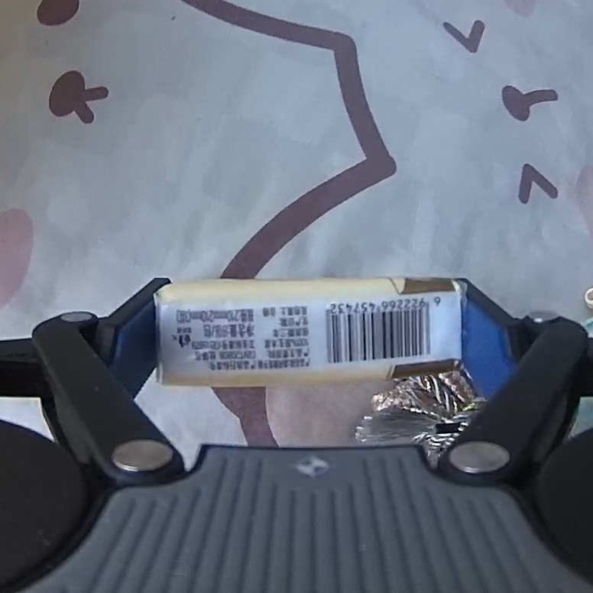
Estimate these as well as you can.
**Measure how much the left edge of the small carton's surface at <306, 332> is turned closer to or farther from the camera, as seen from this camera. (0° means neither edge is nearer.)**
5° closer to the camera

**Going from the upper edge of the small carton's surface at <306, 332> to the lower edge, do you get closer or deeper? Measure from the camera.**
deeper

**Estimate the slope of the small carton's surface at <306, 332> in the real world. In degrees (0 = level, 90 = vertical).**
9°

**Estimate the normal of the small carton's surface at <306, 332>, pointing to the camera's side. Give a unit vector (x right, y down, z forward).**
x=0.07, y=0.08, z=-0.99

